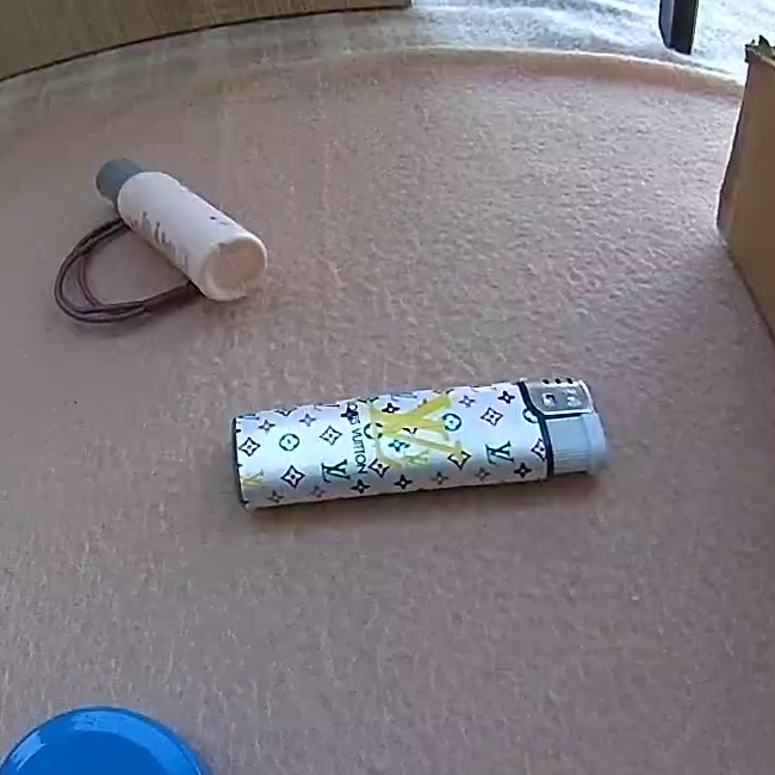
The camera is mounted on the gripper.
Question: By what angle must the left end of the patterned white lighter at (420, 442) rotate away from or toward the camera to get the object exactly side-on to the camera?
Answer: turn it 4° away from the camera

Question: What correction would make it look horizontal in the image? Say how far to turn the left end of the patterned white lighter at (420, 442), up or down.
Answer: turn it 6° up

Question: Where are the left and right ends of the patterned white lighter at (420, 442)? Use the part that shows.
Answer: (235, 464) and (604, 427)

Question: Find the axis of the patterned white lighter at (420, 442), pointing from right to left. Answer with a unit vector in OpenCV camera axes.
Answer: [-0.99, 0.14, -0.03]

